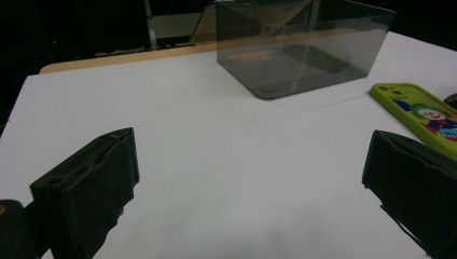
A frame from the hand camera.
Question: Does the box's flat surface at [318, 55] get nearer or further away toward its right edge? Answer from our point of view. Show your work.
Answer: Normal (right, down, forward): (0.43, 0.59, -0.69)
Result: Further away

